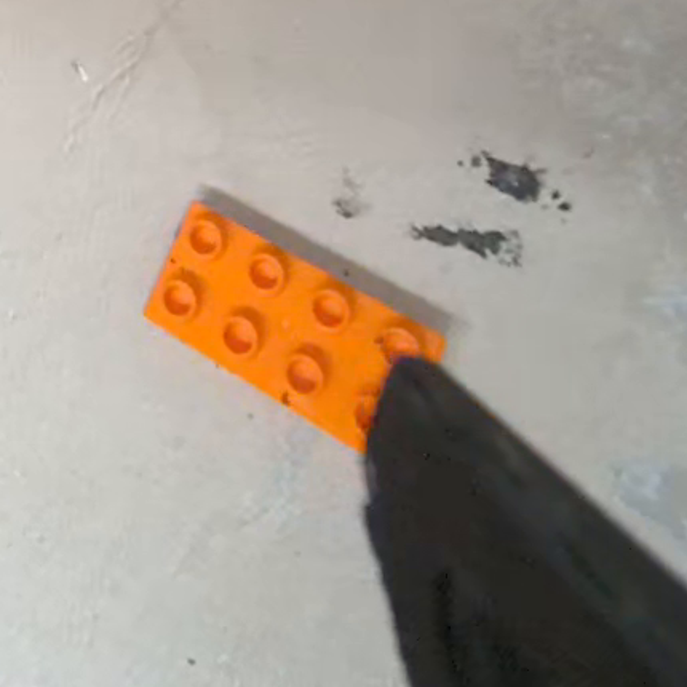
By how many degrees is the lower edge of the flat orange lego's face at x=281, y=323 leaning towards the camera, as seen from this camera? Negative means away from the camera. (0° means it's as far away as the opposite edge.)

3

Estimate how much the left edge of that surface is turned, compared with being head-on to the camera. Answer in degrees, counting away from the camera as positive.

5

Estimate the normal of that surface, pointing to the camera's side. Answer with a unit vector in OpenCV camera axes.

[-0.05, -0.05, -1.00]

